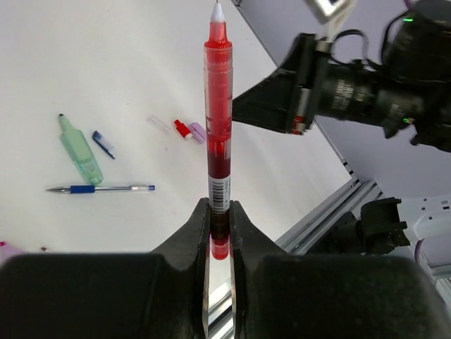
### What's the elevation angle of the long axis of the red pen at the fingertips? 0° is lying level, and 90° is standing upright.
50 degrees.

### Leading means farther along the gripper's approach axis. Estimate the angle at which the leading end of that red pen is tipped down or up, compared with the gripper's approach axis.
73 degrees up.

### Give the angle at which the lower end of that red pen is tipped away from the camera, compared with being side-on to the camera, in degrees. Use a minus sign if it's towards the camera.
31

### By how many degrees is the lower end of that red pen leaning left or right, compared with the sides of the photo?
1 degree right.

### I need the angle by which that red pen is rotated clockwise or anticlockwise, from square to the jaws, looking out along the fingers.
0 degrees.

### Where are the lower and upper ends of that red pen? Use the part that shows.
(220, 259) and (217, 1)

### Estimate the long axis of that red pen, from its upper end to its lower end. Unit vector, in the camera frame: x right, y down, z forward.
x=0.00, y=0.85, z=0.53

